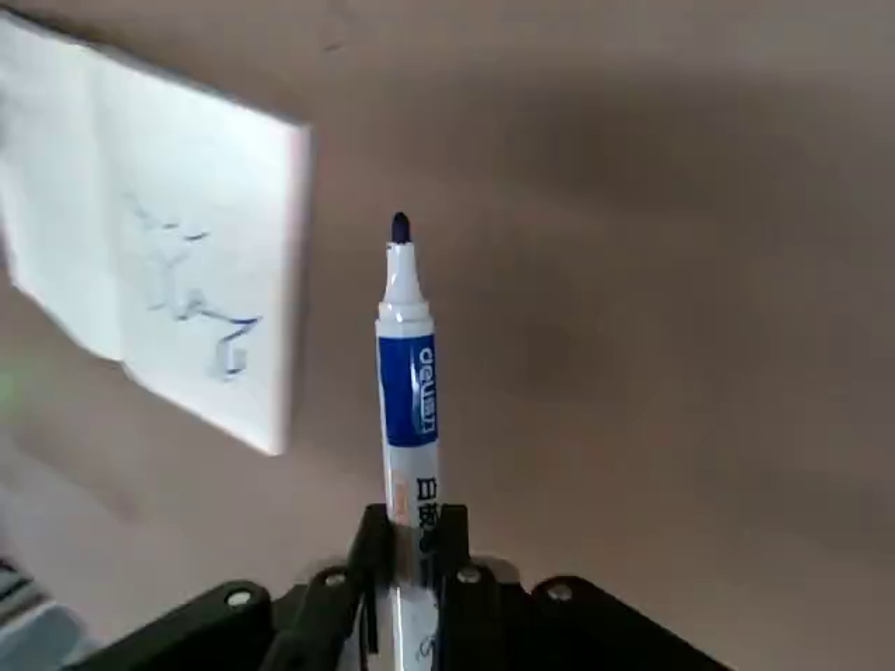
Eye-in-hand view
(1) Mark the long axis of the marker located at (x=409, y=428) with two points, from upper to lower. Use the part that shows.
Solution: (x=400, y=213) and (x=420, y=670)
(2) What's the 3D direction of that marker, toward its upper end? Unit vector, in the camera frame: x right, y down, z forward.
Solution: x=-0.03, y=-0.98, z=-0.17
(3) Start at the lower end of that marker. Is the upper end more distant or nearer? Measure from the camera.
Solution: nearer
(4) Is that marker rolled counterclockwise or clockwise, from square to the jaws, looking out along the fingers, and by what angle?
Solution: CCW by 1°
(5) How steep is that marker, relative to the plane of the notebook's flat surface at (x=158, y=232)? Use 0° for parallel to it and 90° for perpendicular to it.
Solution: 12°
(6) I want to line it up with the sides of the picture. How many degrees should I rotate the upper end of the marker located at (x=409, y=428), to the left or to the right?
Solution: turn it right by 2°
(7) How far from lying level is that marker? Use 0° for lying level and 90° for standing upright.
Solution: 12°
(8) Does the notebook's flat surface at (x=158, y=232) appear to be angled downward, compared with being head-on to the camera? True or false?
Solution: true
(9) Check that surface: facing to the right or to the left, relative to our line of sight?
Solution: left
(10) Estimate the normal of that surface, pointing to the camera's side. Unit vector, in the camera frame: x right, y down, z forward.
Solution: x=-0.45, y=0.37, z=-0.81
